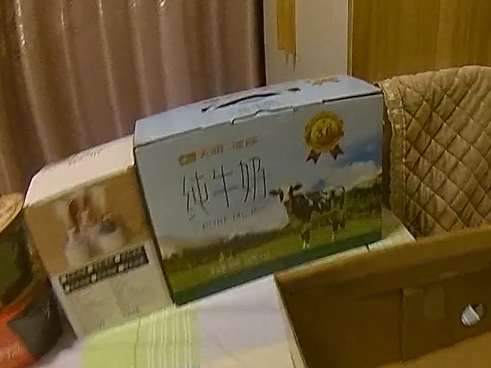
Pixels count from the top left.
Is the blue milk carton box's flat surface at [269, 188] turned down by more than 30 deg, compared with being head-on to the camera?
No

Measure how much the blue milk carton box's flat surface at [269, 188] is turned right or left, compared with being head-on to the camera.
16 deg right

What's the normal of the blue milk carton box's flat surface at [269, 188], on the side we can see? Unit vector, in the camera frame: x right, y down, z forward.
x=0.21, y=0.34, z=-0.91

